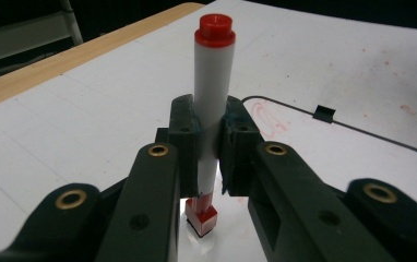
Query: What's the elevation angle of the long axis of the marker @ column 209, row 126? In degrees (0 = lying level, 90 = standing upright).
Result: 78°
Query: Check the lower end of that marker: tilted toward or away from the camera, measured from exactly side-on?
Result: away
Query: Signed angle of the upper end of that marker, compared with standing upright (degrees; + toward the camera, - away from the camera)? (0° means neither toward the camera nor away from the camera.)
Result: -12
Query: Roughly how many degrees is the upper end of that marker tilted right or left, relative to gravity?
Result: right by 1°
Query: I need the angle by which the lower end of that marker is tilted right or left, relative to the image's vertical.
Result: left by 4°
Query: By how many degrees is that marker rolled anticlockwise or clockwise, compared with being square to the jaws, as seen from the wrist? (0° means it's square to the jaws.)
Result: clockwise by 1°
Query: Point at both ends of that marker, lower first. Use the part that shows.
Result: column 201, row 236 and column 216, row 14
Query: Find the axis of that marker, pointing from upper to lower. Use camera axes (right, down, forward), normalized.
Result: (-0.06, 0.85, 0.52)
